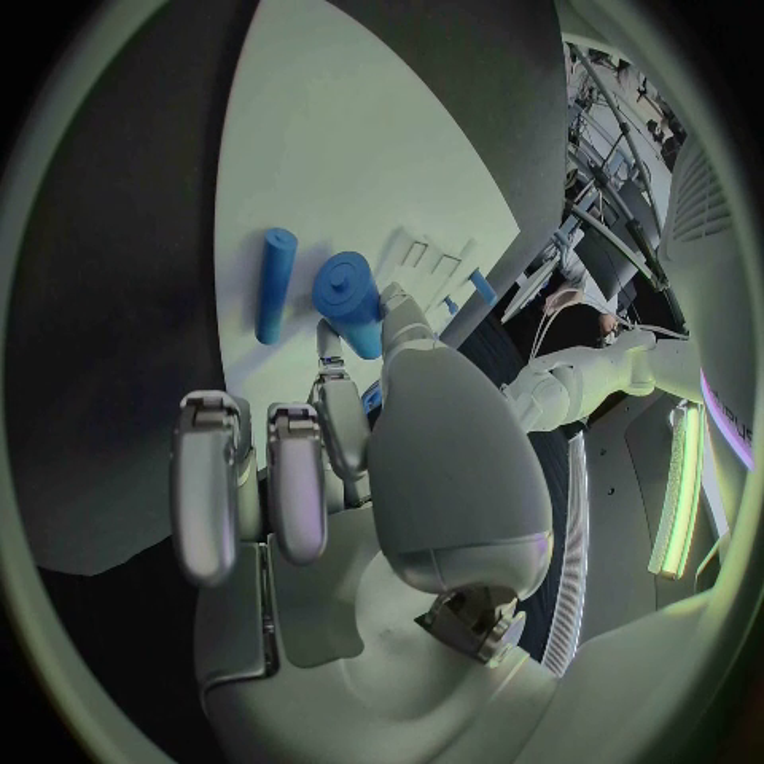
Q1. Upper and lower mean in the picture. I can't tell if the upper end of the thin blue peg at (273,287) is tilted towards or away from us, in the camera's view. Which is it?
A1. towards

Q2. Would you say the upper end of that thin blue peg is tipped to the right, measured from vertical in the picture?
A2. yep

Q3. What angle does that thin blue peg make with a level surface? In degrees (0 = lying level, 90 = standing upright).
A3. 0°

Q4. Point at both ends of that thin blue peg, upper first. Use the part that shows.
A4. (283,229) and (266,344)

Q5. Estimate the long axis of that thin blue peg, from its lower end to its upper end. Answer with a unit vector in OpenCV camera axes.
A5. [0.47, -0.54, -0.69]

